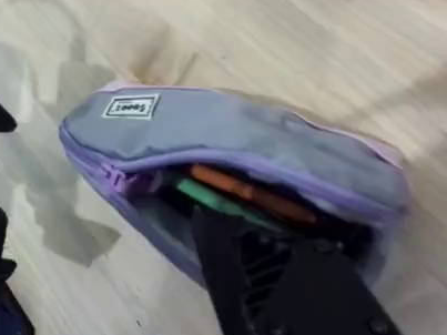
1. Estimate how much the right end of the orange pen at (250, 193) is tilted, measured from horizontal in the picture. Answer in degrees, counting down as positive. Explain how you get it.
Ends: right (316, 221); left (191, 168)
Result: 23
